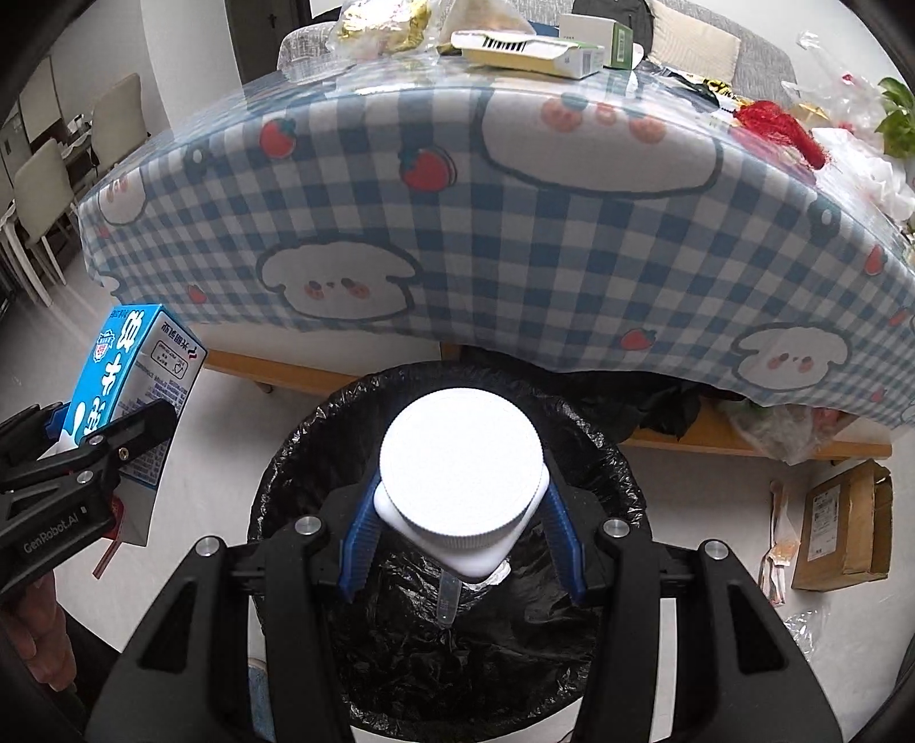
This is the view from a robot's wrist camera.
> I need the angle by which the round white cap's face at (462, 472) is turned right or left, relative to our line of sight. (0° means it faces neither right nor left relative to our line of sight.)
1 deg left
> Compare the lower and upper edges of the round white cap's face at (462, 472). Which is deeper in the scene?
Upper
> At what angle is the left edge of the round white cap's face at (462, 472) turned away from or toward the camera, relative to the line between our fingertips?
0 deg
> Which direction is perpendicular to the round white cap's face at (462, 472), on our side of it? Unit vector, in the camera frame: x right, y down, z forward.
(-0.02, -0.59, -0.81)
